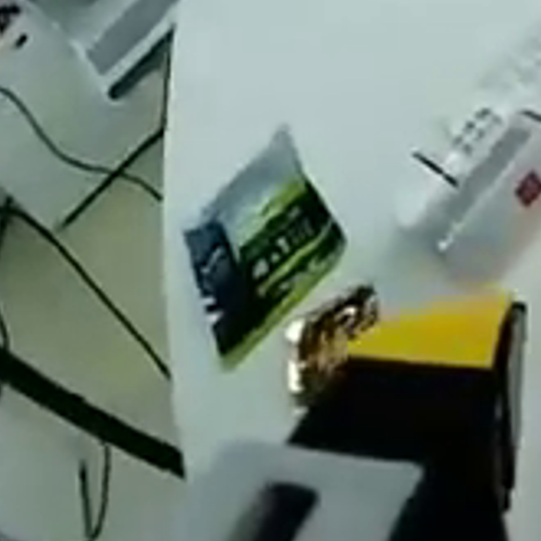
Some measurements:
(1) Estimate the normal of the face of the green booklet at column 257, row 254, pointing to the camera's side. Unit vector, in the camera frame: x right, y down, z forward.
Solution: (-0.69, -0.47, -0.55)
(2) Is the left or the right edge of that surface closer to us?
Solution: the right edge
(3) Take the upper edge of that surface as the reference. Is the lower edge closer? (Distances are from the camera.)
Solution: yes
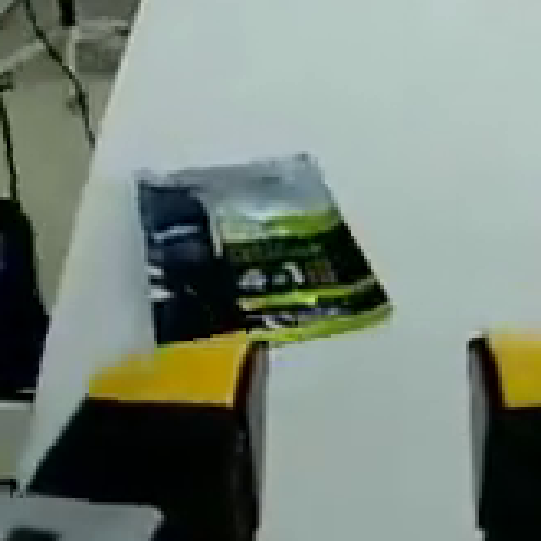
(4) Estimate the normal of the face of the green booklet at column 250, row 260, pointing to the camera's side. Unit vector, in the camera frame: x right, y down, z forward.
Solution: (-0.02, -0.74, -0.68)
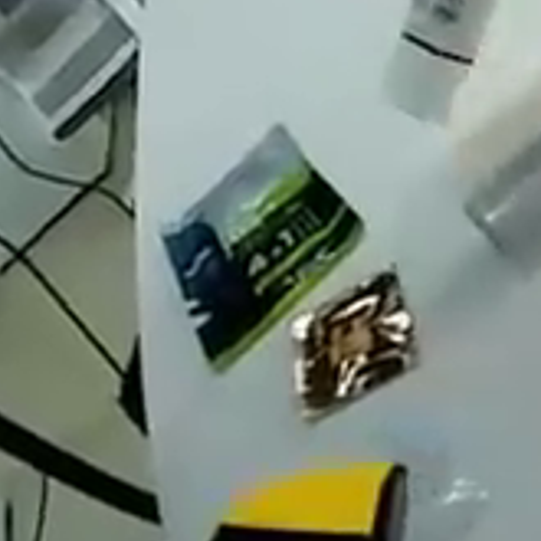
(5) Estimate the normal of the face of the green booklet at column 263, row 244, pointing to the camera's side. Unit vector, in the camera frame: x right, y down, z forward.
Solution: (-0.62, -0.53, -0.58)
